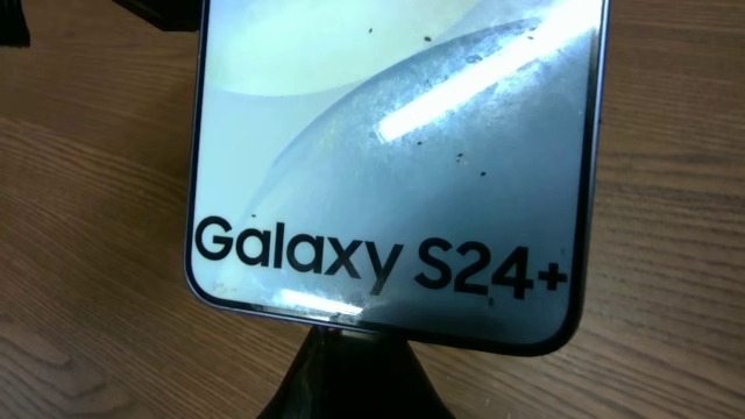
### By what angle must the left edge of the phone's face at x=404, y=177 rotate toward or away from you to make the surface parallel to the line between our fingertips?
Turn it 10 degrees toward me

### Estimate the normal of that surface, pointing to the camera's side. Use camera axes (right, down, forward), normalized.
x=-0.18, y=0.02, z=-0.98

